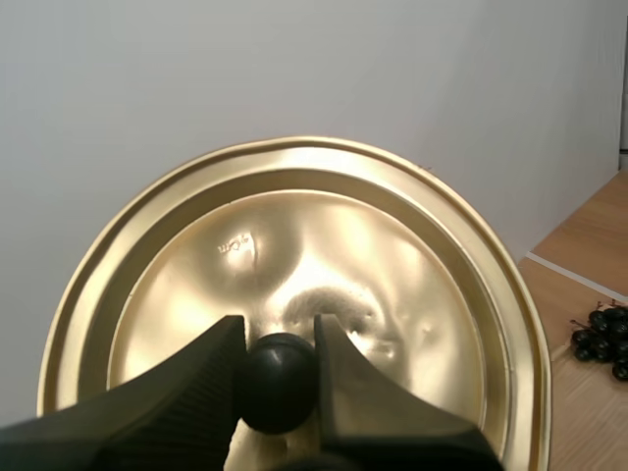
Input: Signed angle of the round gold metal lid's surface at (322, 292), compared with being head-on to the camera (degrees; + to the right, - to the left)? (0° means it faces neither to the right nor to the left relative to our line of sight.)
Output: -3
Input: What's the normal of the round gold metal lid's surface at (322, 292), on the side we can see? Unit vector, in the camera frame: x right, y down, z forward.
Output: [-0.07, -0.22, -0.97]
